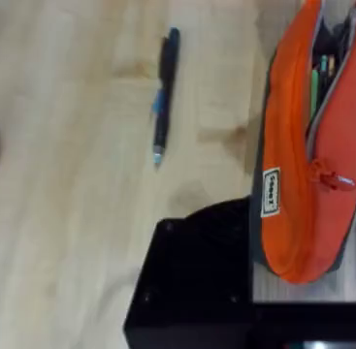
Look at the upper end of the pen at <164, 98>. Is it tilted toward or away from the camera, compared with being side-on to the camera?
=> Away from the camera.
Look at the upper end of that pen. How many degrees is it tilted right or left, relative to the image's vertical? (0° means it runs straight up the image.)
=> 6 deg right.
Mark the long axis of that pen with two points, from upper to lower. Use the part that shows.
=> <172, 27> and <157, 165>
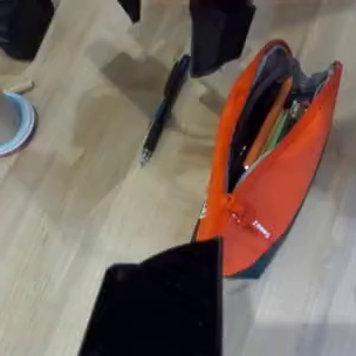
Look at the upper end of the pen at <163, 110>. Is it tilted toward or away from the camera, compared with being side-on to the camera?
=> Away from the camera.
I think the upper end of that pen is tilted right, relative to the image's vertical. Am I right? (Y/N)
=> Y
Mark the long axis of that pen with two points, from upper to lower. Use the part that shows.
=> <187, 54> and <141, 164>
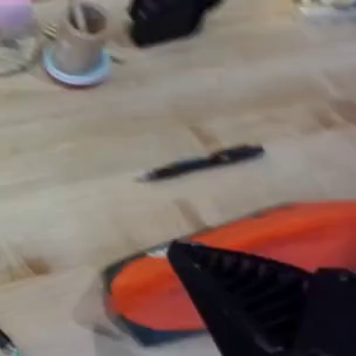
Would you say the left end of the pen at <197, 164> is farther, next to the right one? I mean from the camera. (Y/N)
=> N
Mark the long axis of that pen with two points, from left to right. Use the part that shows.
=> <138, 178> and <263, 148>
